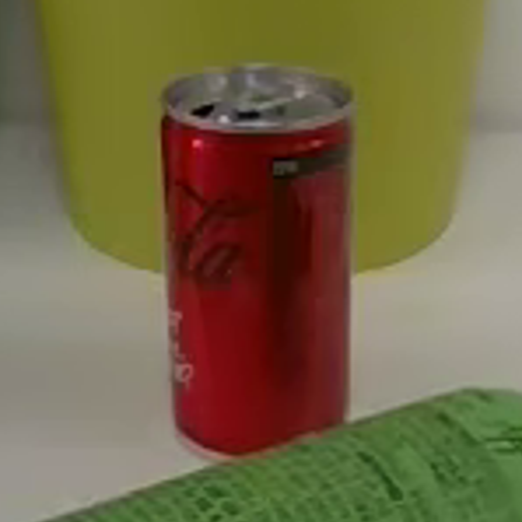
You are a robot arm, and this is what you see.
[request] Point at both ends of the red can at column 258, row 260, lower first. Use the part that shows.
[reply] column 263, row 453 and column 254, row 67
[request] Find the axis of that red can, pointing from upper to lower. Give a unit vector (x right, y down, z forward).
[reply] (0.02, 0.90, 0.44)
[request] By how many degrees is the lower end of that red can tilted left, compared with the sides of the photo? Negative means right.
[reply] -1
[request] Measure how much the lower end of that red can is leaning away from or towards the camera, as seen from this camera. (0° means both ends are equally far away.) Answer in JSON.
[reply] {"direction": "away", "degrees": 26}
